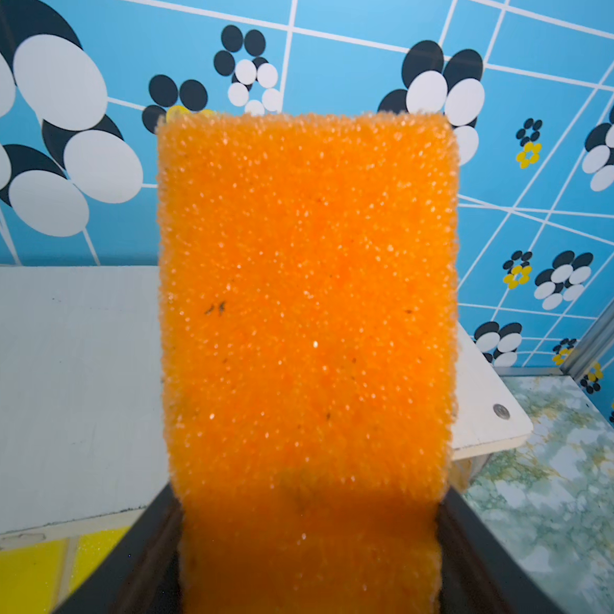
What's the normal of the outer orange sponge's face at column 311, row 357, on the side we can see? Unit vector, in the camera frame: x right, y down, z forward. [0.05, 0.09, -0.99]
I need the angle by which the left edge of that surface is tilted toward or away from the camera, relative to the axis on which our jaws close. 2° toward the camera
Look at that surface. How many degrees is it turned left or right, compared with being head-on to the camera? 4° right
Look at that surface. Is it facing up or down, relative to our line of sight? Down
